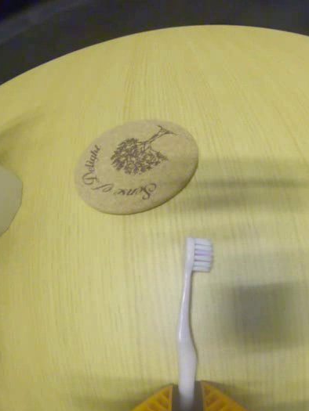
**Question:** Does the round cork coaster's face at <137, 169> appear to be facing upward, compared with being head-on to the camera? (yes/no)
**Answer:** Yes.

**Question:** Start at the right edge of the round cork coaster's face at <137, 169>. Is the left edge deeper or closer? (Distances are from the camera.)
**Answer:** Deeper.

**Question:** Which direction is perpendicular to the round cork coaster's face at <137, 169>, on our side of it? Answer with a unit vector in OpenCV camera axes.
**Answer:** x=-0.24, y=-0.42, z=-0.87

